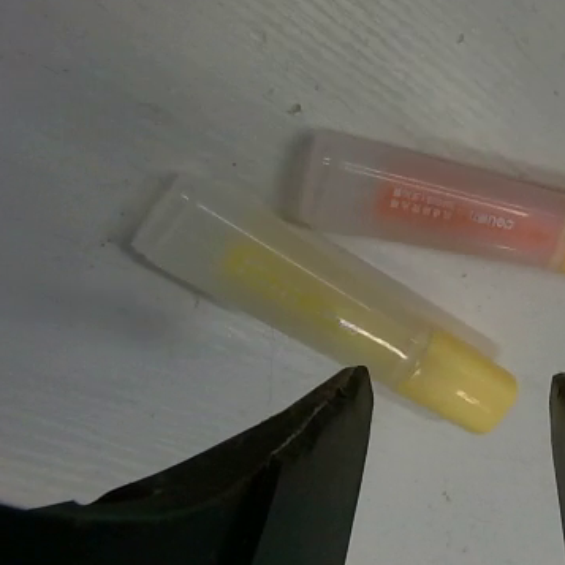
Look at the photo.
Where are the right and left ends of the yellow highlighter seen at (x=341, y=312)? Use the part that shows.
(x=507, y=411) and (x=157, y=202)
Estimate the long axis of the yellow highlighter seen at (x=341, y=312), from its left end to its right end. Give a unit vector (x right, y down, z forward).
x=0.83, y=0.51, z=0.22
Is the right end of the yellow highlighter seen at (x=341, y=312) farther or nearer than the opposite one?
Farther.
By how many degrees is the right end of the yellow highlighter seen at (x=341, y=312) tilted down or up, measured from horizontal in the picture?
31 degrees down.
